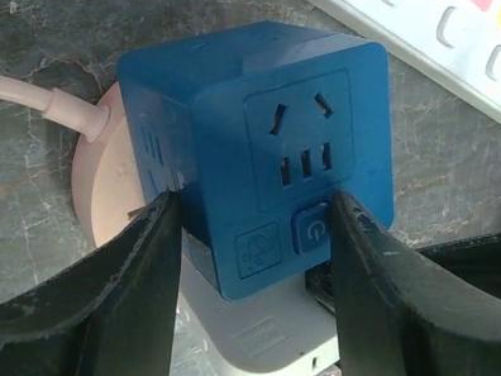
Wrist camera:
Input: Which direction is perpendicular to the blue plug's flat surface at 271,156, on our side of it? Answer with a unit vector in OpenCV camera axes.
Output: [0.48, 0.31, -0.82]
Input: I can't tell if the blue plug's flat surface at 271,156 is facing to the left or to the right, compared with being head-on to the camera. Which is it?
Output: Right.
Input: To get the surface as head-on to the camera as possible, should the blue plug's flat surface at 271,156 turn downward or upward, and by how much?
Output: Turn it up by 18°.
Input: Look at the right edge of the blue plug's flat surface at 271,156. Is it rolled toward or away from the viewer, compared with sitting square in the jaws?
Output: Away.
